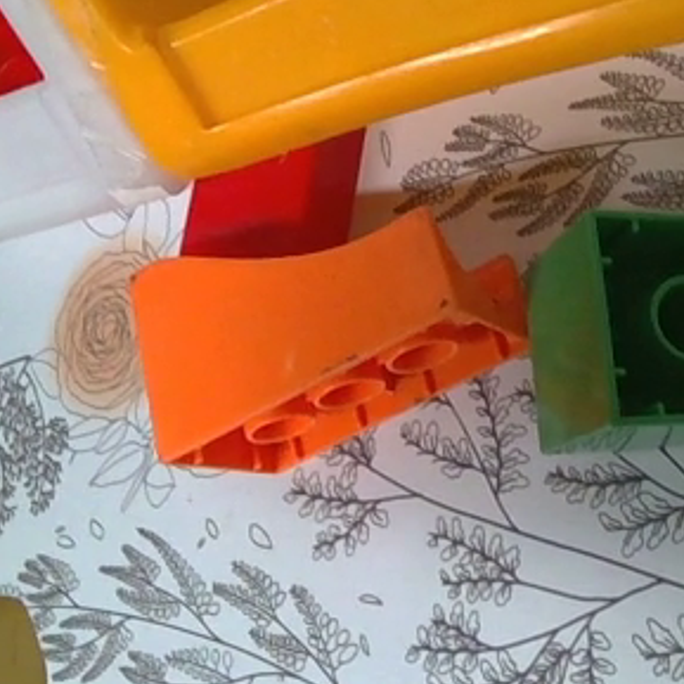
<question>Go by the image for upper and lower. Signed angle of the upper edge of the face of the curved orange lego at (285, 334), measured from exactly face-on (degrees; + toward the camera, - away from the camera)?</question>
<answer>-14</answer>
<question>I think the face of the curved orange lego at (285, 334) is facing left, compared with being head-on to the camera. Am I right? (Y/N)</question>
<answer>Y</answer>
